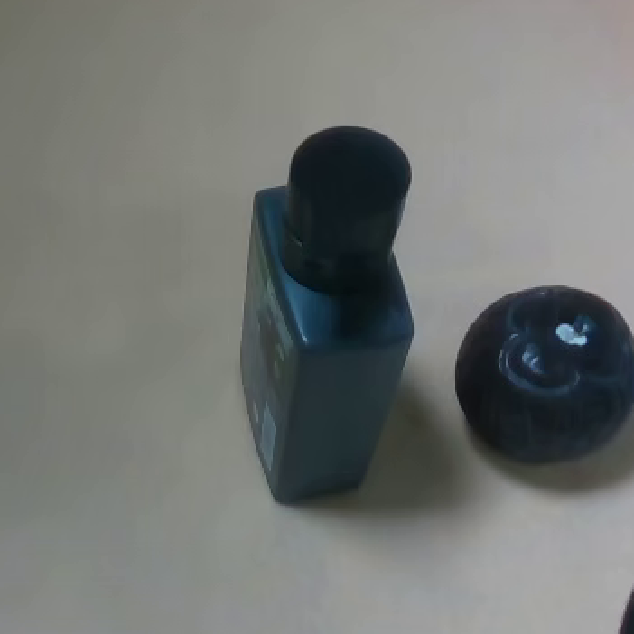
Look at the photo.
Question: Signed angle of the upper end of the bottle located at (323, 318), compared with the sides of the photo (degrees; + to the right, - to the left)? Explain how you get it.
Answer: Ends: upper (338, 127); lower (310, 504)
Result: 4

